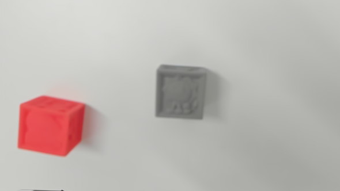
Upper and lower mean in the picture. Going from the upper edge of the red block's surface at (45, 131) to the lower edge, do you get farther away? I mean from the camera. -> Yes
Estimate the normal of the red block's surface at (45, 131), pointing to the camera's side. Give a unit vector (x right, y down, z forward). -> (-0.06, 0.17, -0.98)
